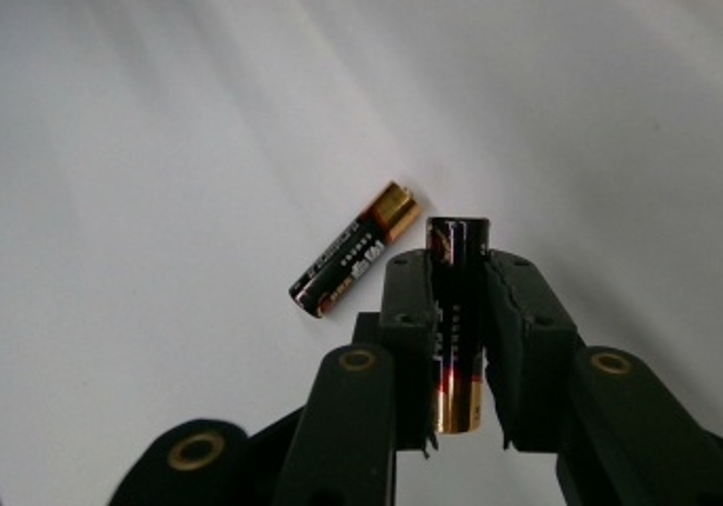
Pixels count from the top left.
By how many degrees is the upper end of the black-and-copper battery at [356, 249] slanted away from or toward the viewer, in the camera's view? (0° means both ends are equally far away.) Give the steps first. Ends: upper [409, 192]; lower [301, 307]
Axis, lower to upper (right, down, forward): x=0.68, y=-0.73, z=-0.02
Result: Toward by 1°.
